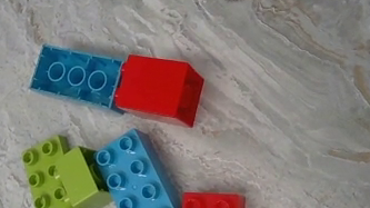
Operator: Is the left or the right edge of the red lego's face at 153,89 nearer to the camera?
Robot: the right edge
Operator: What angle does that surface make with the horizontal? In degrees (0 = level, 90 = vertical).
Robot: 2°
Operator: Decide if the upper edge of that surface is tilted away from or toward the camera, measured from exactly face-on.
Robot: away from the camera
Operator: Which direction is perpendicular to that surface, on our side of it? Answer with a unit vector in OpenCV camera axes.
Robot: x=-0.33, y=-0.21, z=-0.92
